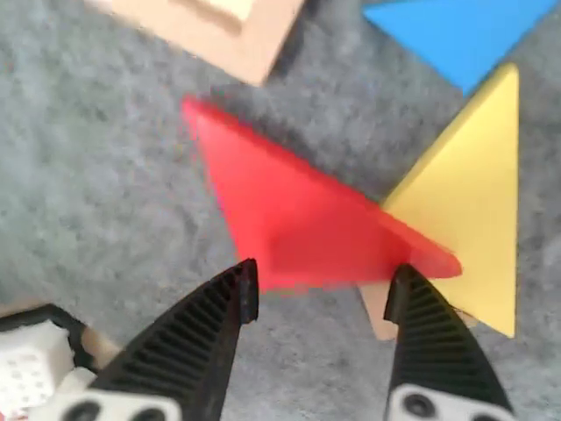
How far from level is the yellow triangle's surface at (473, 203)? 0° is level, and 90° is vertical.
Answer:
3°
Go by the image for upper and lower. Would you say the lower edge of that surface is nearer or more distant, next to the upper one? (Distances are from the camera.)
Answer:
more distant
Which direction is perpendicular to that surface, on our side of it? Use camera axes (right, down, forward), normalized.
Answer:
[-0.19, 0.53, -0.83]
